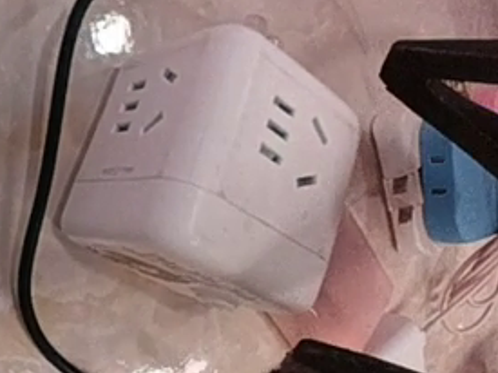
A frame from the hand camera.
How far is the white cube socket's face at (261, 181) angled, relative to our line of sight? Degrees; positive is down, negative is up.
-3
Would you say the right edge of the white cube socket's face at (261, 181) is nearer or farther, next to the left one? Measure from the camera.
farther
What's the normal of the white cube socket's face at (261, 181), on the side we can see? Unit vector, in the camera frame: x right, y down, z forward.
[0.66, -0.03, -0.75]
